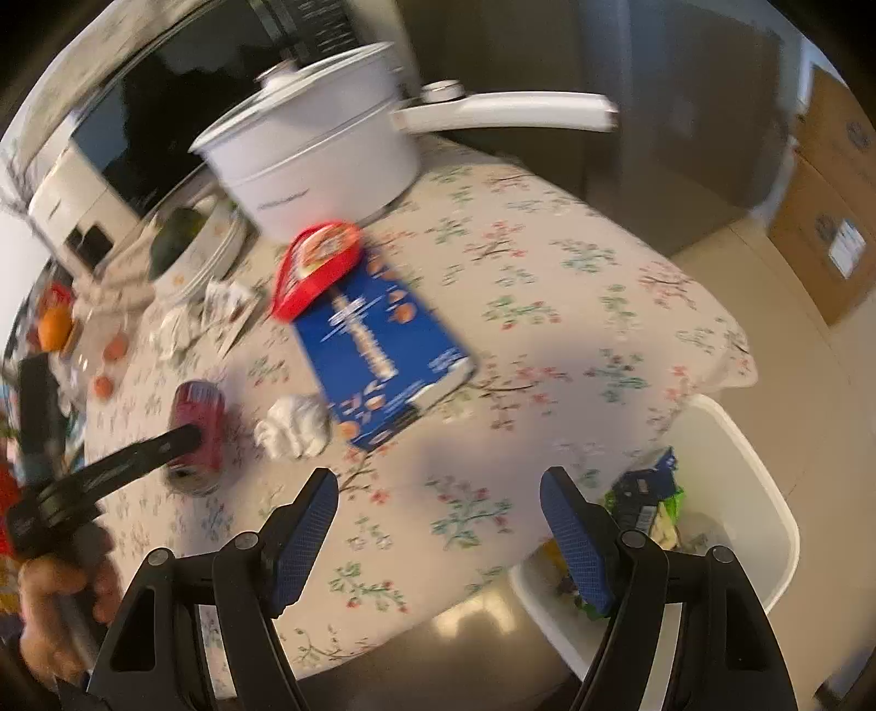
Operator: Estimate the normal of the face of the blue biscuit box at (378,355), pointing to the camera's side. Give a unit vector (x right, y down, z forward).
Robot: x=-0.26, y=-0.47, z=-0.84
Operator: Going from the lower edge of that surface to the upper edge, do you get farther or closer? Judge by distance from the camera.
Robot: Farther
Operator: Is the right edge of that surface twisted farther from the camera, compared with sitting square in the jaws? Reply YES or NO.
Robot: NO
